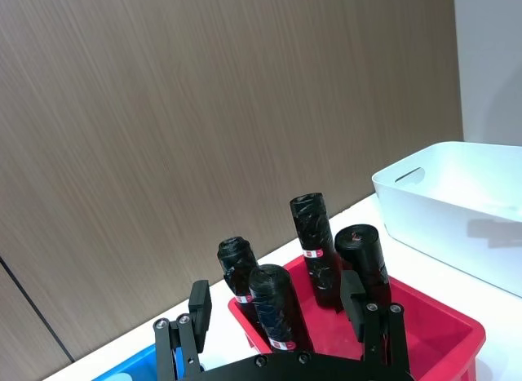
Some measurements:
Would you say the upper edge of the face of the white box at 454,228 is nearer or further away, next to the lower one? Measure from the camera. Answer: Nearer
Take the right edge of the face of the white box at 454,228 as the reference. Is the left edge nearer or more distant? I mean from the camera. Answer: More distant
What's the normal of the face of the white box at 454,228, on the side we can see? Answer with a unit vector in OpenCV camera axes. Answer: [-0.83, 0.48, -0.27]
